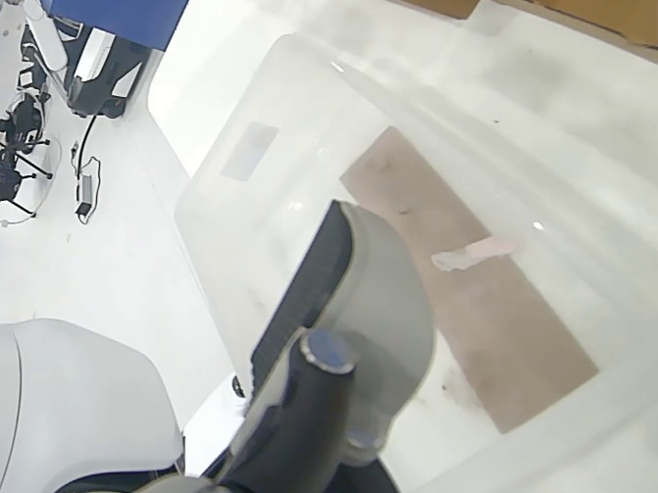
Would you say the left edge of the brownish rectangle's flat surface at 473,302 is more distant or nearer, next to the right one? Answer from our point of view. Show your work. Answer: Normal (right, down, forward): [-0.66, -0.20, -0.72]
Result: More distant.
